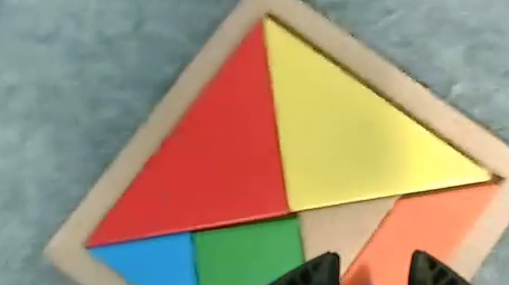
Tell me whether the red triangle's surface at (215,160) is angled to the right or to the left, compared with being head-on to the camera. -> left
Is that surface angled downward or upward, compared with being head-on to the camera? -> up
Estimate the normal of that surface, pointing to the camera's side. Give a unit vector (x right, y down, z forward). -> x=-0.23, y=-0.18, z=-0.96
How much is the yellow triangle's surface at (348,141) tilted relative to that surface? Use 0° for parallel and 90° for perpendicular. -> 3°
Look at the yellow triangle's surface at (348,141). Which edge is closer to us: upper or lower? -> lower
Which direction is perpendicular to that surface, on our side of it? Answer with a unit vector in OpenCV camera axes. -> x=-0.19, y=-0.19, z=-0.96
